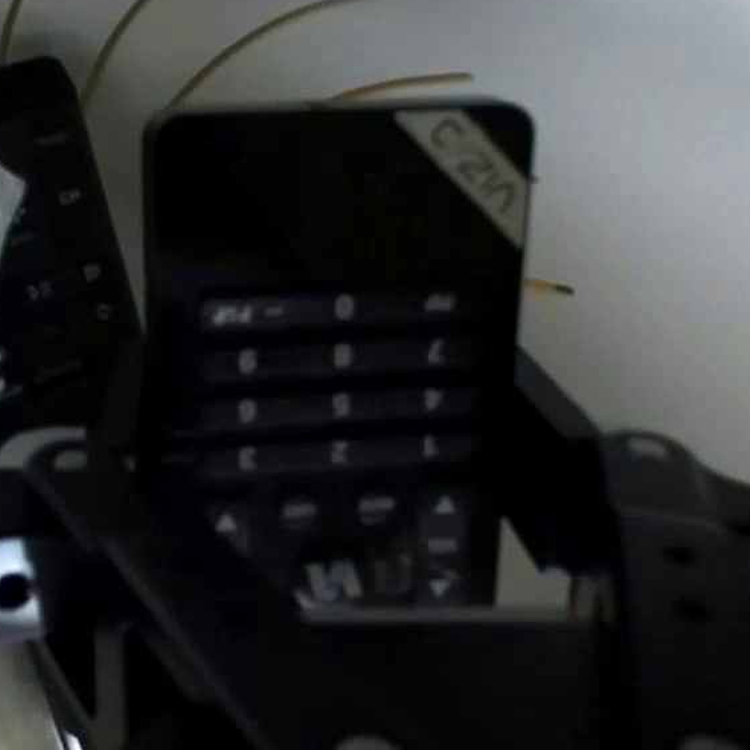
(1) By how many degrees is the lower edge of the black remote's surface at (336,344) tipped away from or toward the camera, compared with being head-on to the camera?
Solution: Away by 15°
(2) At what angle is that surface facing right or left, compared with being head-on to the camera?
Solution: Right by 14°
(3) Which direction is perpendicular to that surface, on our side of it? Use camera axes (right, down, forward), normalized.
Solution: [0.26, 0.28, -0.93]
